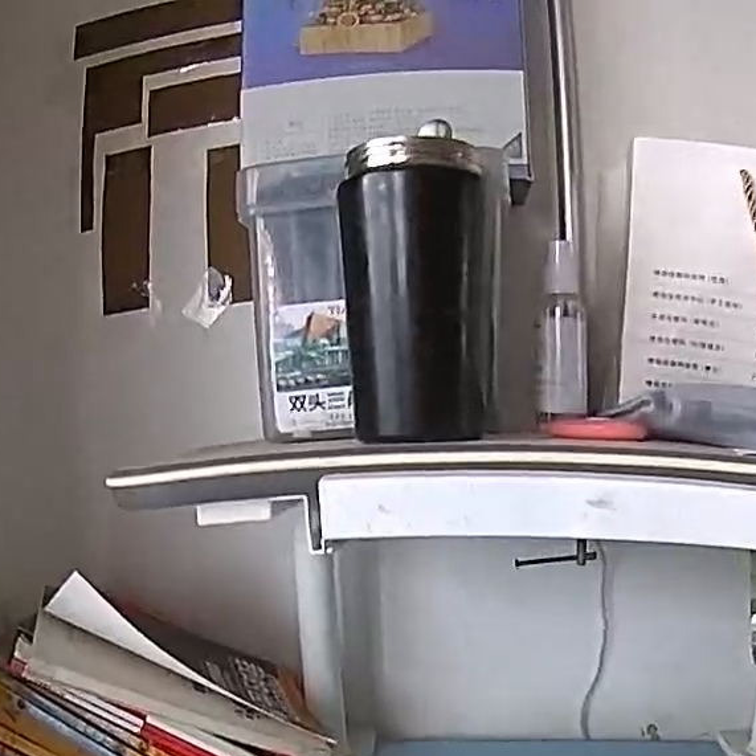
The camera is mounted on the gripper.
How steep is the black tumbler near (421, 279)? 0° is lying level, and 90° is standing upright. 87 degrees.
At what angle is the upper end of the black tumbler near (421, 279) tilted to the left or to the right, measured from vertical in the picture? To the left by 2 degrees.
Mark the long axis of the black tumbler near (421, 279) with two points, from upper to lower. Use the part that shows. (414, 121) and (427, 441)
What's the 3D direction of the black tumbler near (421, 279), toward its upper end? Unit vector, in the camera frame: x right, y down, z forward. [-0.06, -1.00, -0.02]
